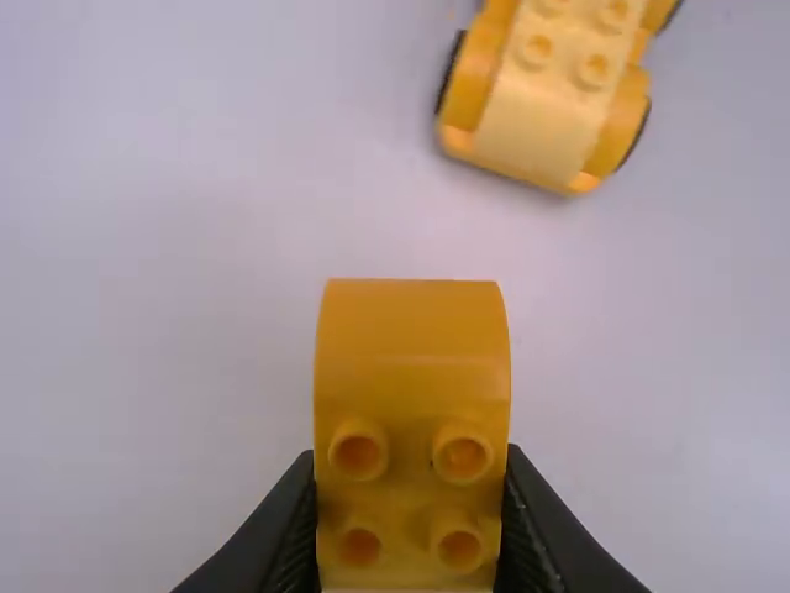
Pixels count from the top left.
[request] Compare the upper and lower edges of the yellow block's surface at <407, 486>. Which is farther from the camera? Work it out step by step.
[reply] Normal (right, down, forward): (-0.04, 0.12, -0.99)
Result: lower
